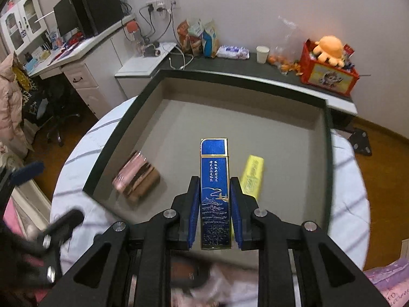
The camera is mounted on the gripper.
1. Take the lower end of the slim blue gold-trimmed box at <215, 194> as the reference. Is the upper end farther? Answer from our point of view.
Yes
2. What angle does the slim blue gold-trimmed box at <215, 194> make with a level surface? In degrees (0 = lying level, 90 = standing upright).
5 degrees
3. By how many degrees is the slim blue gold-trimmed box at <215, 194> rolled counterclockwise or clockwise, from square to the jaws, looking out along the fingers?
4 degrees counterclockwise
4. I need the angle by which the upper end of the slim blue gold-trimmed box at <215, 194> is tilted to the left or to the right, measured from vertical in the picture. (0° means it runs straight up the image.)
3 degrees to the left
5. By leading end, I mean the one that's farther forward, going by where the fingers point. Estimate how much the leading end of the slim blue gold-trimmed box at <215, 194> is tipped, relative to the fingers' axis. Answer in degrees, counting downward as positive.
-49
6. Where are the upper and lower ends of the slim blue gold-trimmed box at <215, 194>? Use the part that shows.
<212, 137> and <218, 249>
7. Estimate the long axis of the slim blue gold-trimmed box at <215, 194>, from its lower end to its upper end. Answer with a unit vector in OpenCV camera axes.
[-0.03, -0.93, 0.38]
